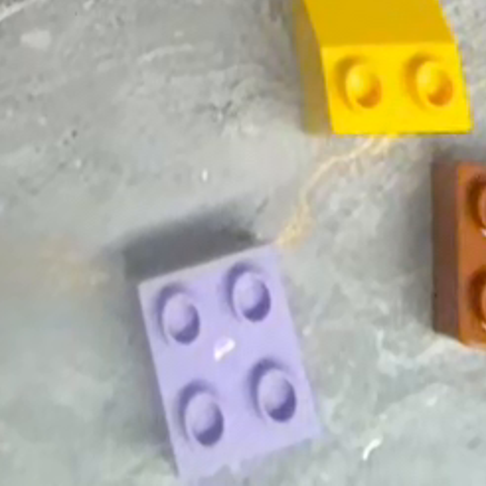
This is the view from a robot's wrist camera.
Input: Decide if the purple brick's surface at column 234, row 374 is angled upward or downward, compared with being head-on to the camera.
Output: Downward.
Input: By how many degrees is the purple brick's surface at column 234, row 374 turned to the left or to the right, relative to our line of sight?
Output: To the right by 9°.
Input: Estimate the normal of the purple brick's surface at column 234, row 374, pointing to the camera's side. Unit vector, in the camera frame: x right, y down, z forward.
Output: [0.16, 0.24, -0.96]
